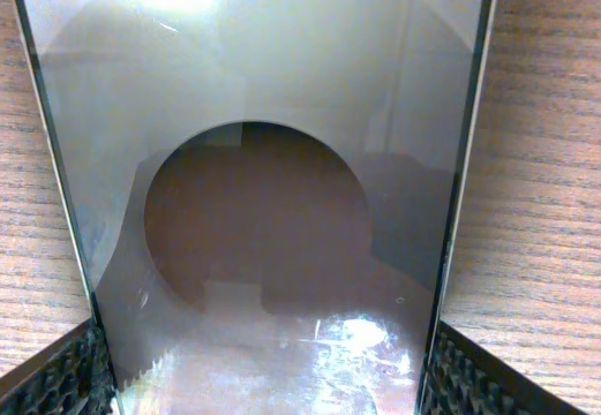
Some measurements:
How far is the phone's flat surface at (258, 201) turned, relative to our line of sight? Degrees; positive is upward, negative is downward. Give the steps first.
Normal (right, down, forward): [0.07, 0.36, -0.93]
Result: -20
